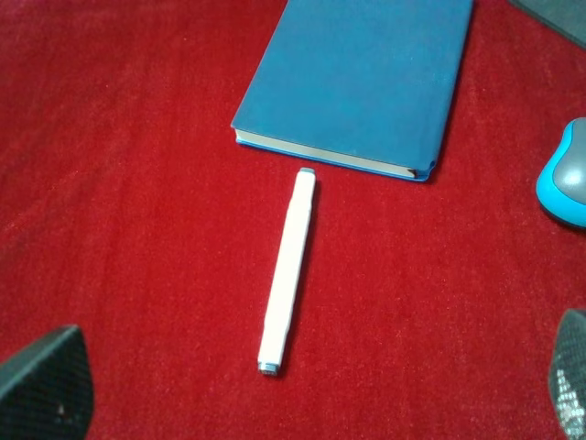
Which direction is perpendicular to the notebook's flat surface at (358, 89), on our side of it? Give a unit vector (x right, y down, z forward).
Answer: [-0.04, -0.49, -0.87]
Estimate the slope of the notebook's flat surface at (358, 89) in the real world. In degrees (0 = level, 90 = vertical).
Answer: 2 degrees
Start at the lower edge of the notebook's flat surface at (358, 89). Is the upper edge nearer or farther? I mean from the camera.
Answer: farther
